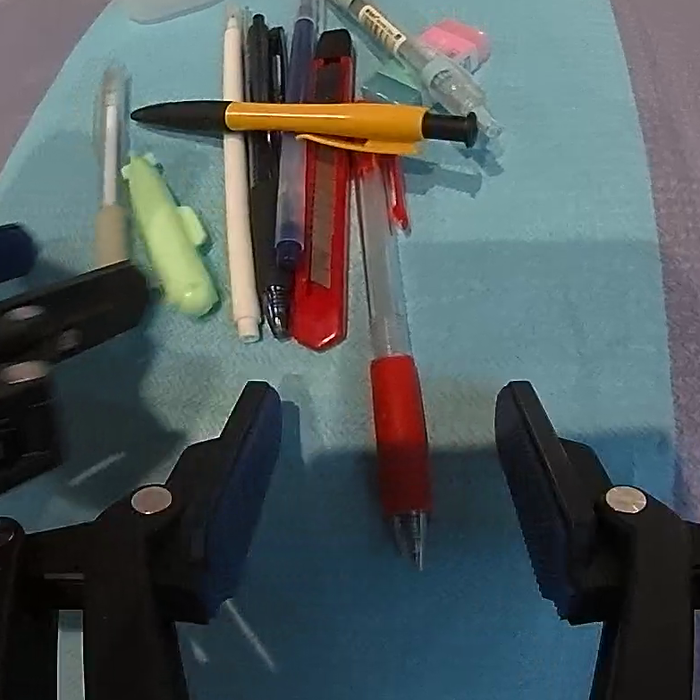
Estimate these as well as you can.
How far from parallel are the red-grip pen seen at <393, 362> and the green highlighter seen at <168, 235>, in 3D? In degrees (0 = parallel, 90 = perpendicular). 27 deg
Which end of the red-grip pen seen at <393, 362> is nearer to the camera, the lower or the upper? lower
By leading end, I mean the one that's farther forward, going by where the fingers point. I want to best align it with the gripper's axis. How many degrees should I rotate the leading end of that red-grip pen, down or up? turn it 40 deg down
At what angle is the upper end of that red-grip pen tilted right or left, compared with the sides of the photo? 6 deg left
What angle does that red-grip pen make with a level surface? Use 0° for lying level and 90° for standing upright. 4 deg
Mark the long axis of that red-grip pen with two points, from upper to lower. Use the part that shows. <371, 154> and <415, 568>
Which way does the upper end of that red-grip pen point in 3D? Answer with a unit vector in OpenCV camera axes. [-0.06, -0.91, 0.42]
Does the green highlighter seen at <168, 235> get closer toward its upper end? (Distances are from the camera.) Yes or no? no
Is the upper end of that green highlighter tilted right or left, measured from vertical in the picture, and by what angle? 23 deg left
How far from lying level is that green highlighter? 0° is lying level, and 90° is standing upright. 3 deg
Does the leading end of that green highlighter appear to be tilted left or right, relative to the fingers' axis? left
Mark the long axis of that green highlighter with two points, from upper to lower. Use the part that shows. <135, 155> and <204, 314>
